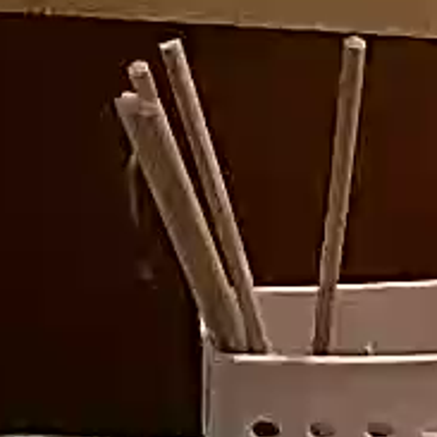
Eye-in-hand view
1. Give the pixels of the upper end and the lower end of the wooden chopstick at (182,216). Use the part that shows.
(124,74) and (239,359)
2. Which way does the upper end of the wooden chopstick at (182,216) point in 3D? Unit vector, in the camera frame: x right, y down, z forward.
(-0.29, -0.75, -0.59)
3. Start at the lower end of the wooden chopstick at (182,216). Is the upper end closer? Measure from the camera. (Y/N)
Y
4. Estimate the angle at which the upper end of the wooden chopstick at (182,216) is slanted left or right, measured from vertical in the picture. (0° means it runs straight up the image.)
left by 22°
